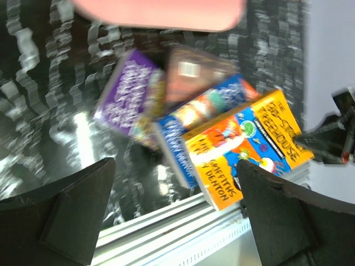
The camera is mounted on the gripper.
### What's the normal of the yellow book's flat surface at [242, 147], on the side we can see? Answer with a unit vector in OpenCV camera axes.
(0.19, -0.07, -0.98)

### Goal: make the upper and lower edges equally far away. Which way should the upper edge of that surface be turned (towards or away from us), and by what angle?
Turn it 1° towards us.

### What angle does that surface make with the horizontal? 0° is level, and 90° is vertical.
26°.

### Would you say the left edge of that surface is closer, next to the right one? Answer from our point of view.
Yes.

